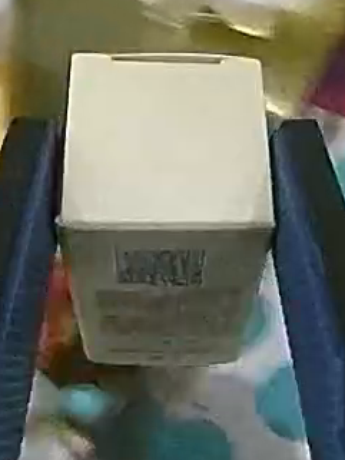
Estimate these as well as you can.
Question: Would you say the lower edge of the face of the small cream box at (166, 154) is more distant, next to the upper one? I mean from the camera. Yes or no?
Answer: No.

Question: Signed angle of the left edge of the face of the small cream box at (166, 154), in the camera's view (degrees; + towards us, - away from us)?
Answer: -1

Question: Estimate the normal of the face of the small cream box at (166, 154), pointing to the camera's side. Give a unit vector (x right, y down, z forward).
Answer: x=0.00, y=-0.45, z=-0.89

